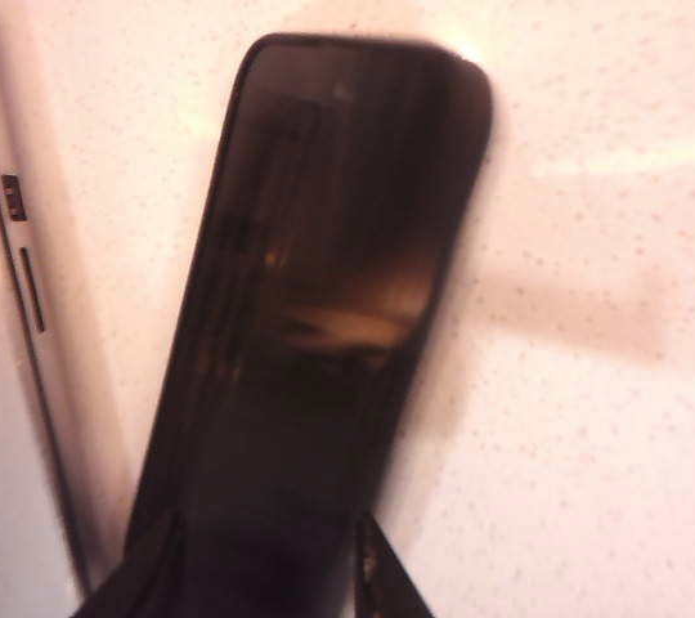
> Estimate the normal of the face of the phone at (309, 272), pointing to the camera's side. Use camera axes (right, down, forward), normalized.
[-0.34, 0.12, -0.93]
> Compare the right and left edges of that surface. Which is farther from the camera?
The left edge
